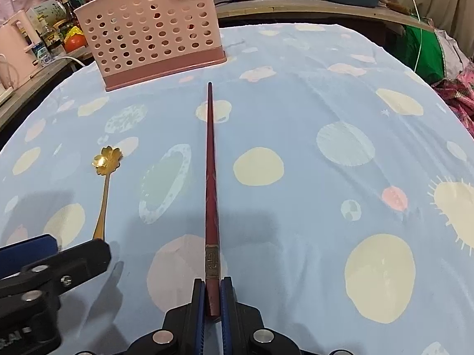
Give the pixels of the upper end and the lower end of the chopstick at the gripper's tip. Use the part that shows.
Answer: (209, 82) and (213, 319)
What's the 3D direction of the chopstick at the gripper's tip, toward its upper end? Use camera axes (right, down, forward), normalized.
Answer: [-0.08, -0.71, 0.70]
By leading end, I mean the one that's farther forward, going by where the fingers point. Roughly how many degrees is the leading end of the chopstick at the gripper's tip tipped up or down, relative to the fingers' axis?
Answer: 41 deg up
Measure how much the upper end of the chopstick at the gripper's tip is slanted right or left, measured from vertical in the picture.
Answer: 1 deg left
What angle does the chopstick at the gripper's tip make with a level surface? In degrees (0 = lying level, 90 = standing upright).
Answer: 0 deg
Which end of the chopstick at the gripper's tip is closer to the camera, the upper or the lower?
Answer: lower
